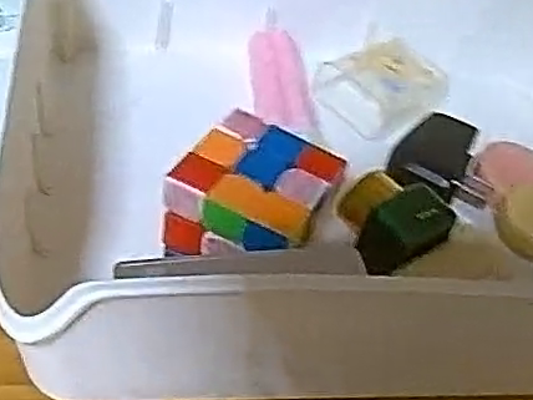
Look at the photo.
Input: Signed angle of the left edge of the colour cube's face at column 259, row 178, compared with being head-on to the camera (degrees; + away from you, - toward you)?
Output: -13
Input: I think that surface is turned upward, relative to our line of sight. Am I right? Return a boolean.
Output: true
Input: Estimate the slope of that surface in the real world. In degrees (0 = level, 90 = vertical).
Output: 1°
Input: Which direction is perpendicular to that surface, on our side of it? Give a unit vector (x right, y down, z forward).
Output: (0.17, -0.68, -0.71)
